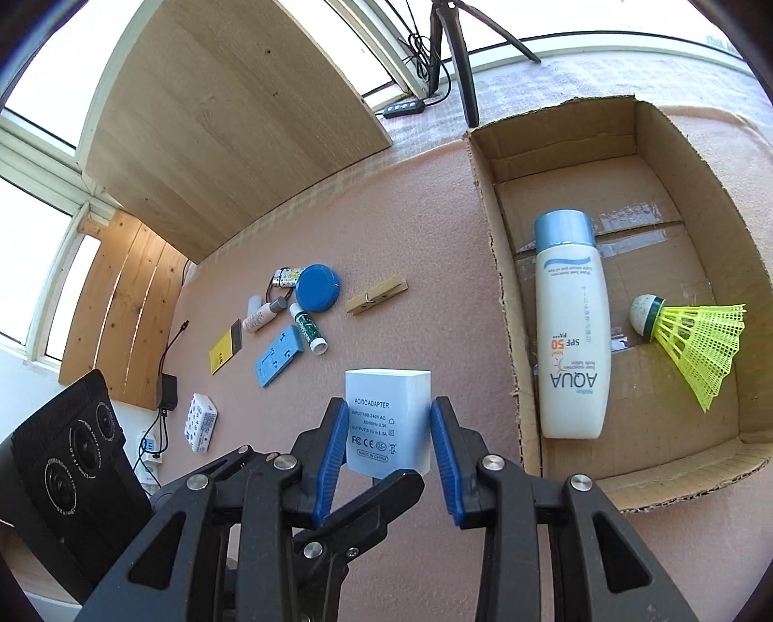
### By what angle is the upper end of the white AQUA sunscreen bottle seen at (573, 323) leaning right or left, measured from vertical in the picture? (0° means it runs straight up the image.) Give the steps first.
Ends: upper (555, 209); lower (574, 439)
Result: left by 5 degrees

